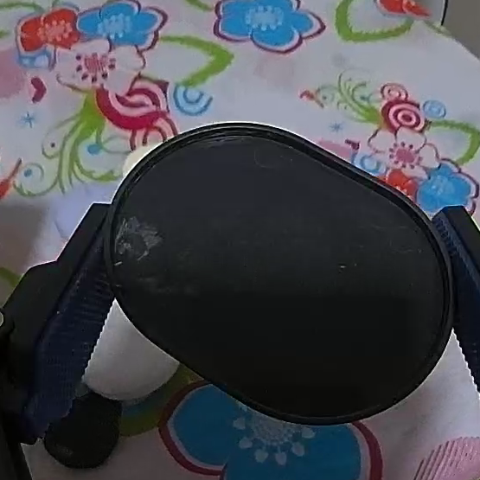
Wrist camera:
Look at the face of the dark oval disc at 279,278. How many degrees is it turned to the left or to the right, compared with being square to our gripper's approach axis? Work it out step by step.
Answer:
Normal (right, down, forward): [-0.04, -0.18, -0.98]
Fingers: [0.06, -0.54, 0.84]
Result: to the right by 2 degrees
